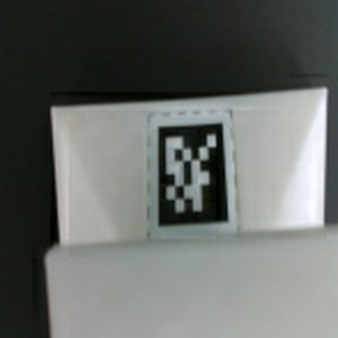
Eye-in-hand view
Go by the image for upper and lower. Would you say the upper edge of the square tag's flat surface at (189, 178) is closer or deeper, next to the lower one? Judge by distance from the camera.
Deeper.
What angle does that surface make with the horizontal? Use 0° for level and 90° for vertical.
22°.
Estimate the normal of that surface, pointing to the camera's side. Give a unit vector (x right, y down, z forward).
[-0.05, -0.30, -0.95]
